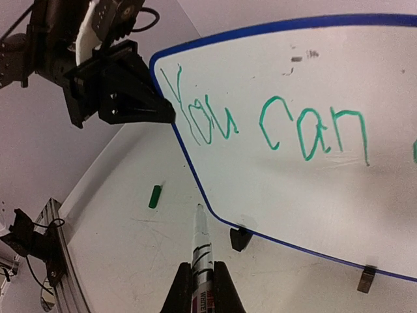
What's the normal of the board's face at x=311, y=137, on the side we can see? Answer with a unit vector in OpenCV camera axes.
(-0.59, 0.58, -0.56)
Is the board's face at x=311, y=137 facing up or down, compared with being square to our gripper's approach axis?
down
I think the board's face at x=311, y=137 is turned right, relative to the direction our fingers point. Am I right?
no
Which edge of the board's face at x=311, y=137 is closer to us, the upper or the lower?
the upper edge
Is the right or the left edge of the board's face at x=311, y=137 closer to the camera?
the right edge
